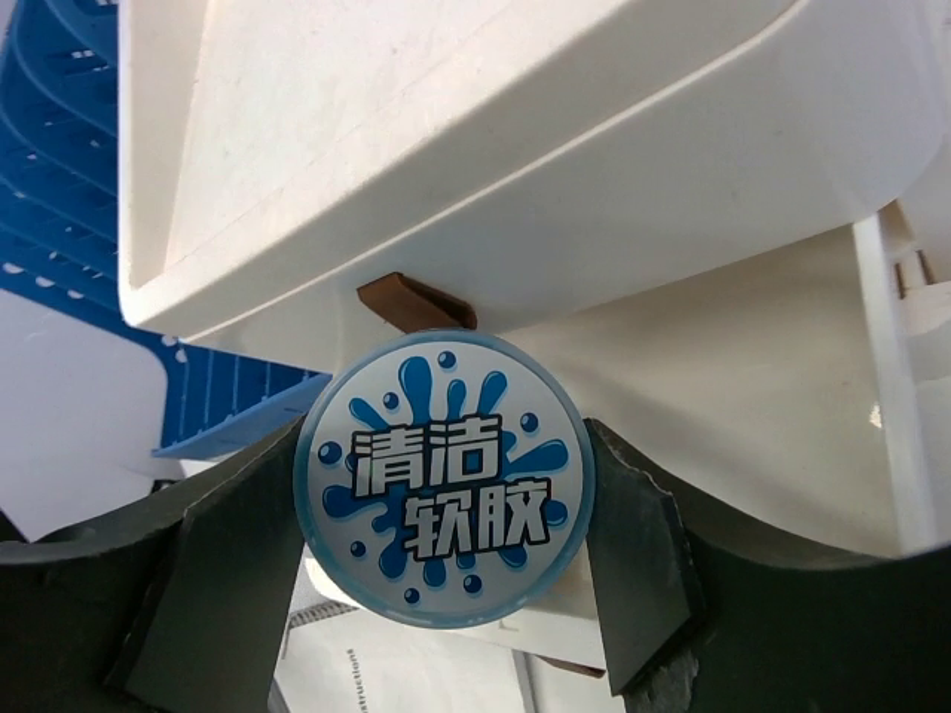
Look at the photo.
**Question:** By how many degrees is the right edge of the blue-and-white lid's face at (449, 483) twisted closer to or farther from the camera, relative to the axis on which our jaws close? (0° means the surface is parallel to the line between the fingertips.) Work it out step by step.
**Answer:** Normal (right, down, forward): (0.10, -0.11, -0.99)
Line between the fingertips: (1.00, 0.01, 0.00)
Result: 5° farther from the camera

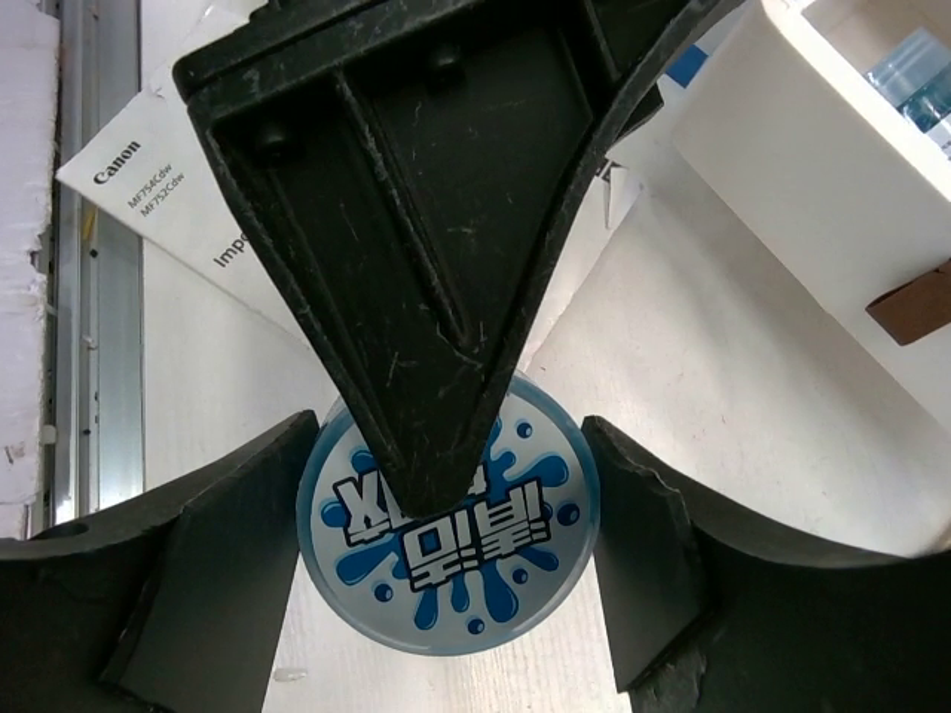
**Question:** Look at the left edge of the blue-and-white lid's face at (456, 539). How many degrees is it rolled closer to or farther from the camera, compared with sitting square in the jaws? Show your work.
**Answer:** Normal (right, down, forward): (0.13, 0.07, -0.99)
Line between the fingertips: (1.00, 0.01, 0.00)
Result: 8° closer to the camera

